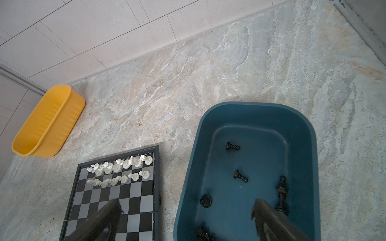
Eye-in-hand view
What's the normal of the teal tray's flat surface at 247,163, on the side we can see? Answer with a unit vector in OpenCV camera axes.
[-0.28, -0.45, -0.85]
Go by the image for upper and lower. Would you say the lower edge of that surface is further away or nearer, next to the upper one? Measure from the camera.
Nearer.
